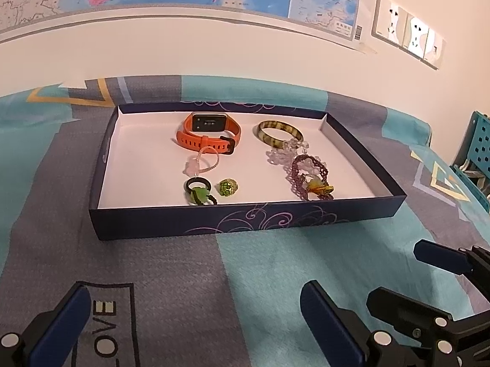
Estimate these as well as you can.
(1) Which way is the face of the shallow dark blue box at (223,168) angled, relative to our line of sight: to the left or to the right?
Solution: Right.
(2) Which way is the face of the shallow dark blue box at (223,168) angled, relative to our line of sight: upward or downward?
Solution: Up.
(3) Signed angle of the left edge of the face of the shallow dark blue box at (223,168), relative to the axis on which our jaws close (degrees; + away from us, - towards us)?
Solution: -3
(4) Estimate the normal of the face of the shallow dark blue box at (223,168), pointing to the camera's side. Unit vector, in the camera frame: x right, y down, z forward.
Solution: x=0.20, y=-0.76, z=-0.62
